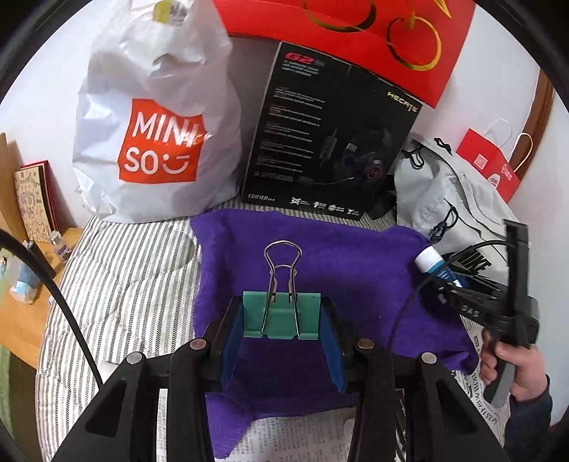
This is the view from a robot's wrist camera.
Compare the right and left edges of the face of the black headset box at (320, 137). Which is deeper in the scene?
Right
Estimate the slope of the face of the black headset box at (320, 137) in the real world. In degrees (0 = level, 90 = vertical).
89 degrees
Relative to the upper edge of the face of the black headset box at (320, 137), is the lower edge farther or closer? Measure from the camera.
Farther
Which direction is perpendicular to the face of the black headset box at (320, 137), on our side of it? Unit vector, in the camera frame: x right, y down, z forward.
(0.11, 0.70, -0.70)
